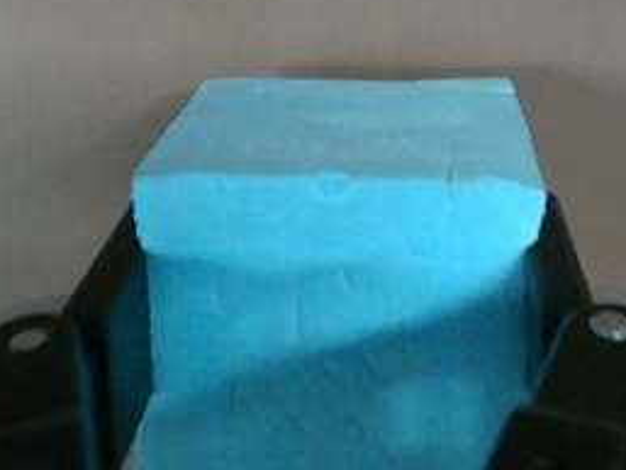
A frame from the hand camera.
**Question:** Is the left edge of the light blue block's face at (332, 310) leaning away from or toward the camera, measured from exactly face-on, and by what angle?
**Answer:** Away by 7 degrees.

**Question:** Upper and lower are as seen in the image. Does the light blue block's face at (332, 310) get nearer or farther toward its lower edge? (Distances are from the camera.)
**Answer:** Farther.

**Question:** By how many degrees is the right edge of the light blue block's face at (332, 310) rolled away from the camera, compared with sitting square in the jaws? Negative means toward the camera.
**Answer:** -3

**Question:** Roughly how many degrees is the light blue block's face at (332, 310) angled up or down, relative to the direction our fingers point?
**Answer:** Down by 1 degree.

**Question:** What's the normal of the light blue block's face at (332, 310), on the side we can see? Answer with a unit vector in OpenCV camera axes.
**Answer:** (-0.13, 0.46, -0.88)

